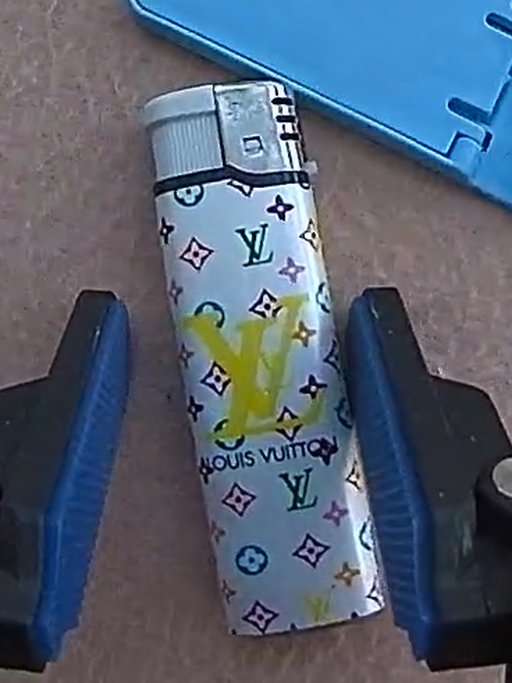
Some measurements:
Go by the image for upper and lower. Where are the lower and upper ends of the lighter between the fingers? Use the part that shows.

column 304, row 629 and column 218, row 83

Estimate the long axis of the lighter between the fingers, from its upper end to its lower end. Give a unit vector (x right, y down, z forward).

(0.15, 0.99, 0.01)

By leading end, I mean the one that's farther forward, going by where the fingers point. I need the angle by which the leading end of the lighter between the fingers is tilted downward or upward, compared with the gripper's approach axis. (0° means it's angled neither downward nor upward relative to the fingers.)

59° upward.

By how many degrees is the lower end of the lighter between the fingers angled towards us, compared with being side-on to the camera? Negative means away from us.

-2

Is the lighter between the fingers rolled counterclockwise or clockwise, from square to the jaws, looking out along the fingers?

Counterclockwise.

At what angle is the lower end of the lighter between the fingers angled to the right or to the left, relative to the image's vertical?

9° to the right.

